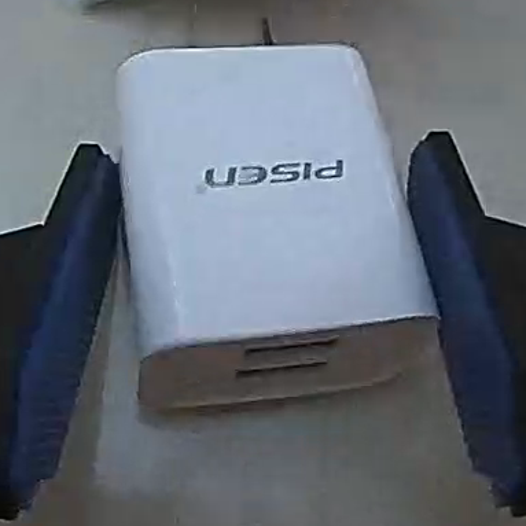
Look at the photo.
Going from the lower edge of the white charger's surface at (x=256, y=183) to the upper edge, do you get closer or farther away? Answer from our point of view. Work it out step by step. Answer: Normal (right, down, forward): [0.00, -0.47, -0.88]
Result: farther away
